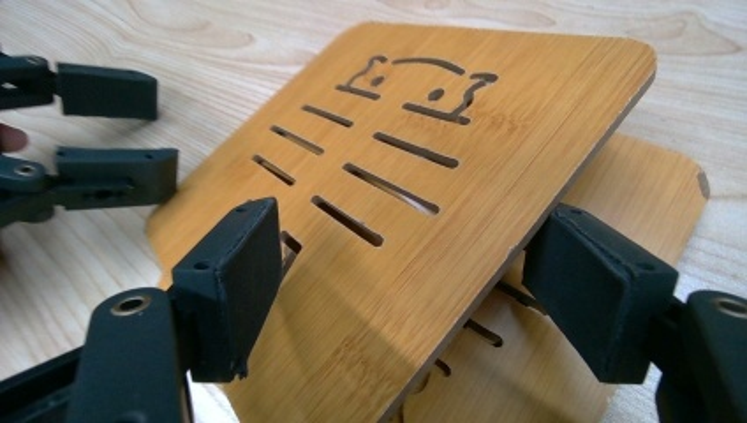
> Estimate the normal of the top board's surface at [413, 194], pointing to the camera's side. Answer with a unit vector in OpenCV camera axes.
(-0.38, -0.54, -0.75)
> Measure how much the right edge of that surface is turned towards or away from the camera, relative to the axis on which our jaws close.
23 deg towards.
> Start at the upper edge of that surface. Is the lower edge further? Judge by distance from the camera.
No.
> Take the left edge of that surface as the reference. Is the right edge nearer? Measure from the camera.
Yes.
